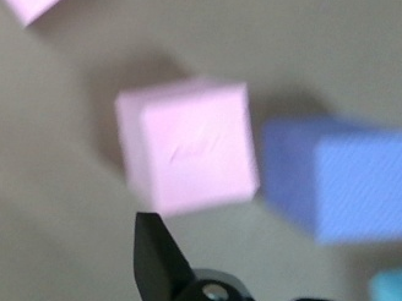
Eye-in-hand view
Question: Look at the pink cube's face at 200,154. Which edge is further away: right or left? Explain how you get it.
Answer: Normal (right, down, forward): [0.38, 0.23, -0.89]
Result: the right edge

